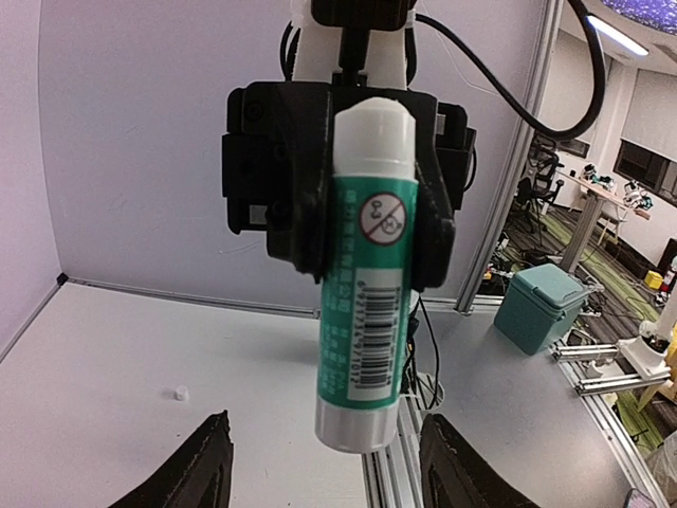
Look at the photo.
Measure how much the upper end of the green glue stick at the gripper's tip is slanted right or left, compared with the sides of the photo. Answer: right by 4°
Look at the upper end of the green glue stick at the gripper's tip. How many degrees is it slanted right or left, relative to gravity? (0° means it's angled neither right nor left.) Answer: left by 10°
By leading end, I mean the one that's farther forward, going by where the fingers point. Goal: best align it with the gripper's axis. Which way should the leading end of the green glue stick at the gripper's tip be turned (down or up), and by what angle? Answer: turn it down by 69°
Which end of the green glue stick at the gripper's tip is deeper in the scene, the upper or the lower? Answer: the lower end
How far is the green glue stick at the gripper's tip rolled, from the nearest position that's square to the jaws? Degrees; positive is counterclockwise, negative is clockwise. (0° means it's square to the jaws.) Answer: -4
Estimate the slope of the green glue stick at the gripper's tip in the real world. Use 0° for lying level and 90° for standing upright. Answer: 65°
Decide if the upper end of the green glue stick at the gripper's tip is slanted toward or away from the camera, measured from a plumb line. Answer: away from the camera
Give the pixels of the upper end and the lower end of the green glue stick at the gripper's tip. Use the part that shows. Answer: (376, 97) and (351, 452)
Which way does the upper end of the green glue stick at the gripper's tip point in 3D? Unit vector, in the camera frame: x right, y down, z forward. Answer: [0.06, -0.99, -0.09]
